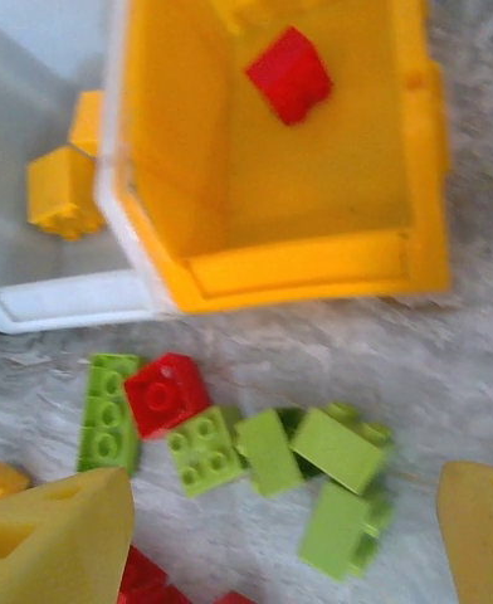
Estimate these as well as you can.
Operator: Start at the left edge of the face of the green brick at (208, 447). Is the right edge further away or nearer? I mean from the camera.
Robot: nearer
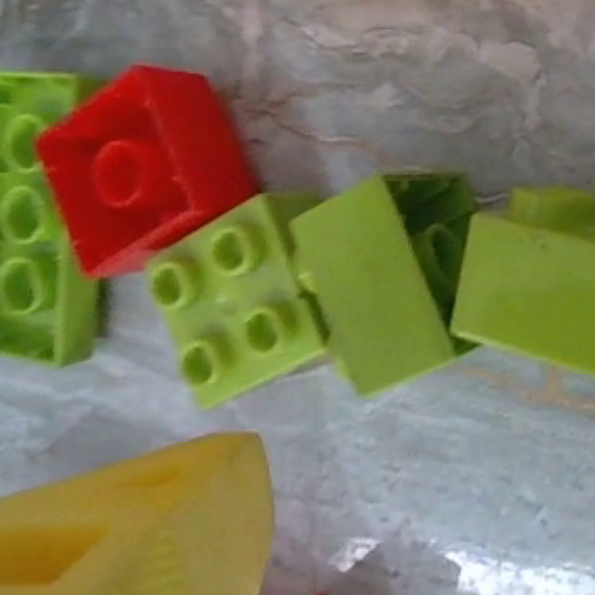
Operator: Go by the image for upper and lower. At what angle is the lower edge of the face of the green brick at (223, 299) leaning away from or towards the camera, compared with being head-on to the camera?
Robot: away from the camera by 10°
